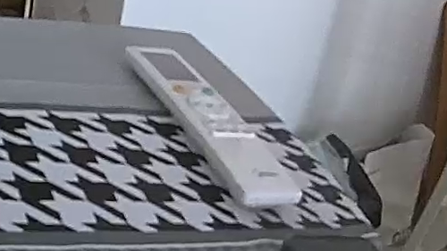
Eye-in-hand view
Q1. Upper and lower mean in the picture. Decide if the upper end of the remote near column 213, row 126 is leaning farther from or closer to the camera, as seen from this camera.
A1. Farther.

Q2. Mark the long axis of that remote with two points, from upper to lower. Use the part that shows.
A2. column 133, row 41 and column 286, row 216

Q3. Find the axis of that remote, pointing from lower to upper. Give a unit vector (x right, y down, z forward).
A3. [-0.51, -0.52, 0.68]

